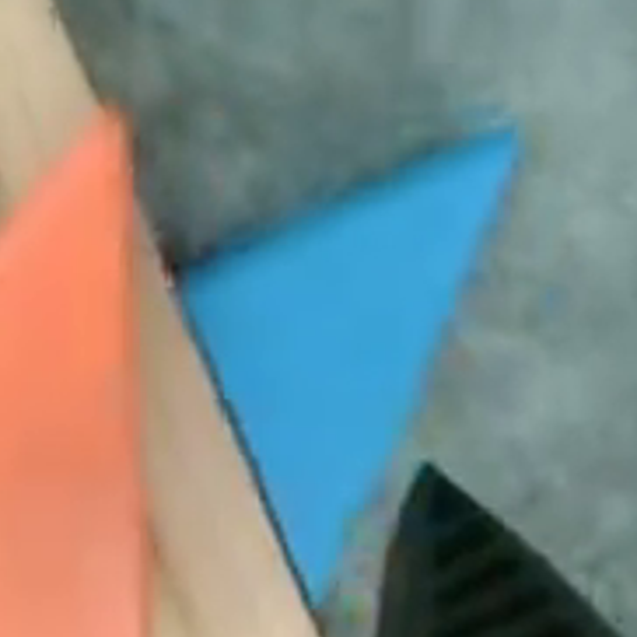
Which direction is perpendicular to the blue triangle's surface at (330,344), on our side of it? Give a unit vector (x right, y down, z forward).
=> (0.19, 0.35, -0.92)
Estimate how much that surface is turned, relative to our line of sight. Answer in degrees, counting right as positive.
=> 12
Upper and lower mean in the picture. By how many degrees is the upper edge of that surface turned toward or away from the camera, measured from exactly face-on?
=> toward by 22°
